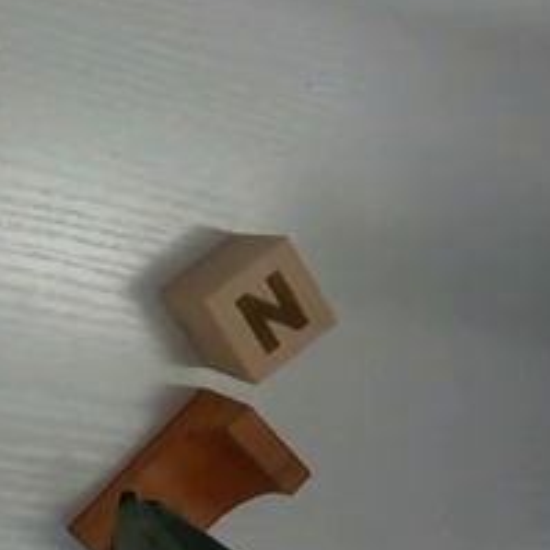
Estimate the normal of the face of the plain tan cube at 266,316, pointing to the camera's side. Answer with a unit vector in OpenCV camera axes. (0.45, 0.08, -0.89)
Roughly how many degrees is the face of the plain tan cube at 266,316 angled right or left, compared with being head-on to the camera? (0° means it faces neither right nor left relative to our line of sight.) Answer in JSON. {"direction": "right", "degrees": 27}
